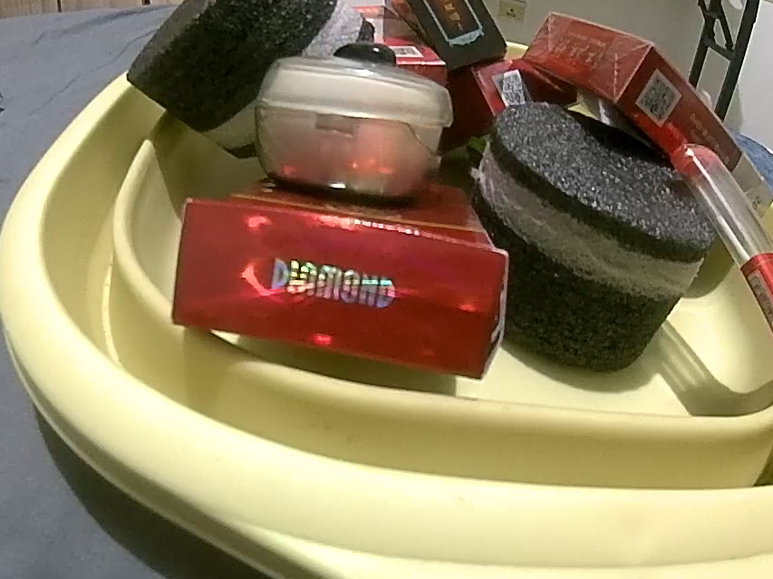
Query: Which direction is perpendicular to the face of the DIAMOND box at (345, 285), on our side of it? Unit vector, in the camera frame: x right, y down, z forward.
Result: (0.04, 0.02, -1.00)
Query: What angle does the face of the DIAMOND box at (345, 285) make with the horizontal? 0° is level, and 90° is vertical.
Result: 49°
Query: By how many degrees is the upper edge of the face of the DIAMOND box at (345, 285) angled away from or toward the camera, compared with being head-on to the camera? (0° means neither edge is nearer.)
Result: 1° toward
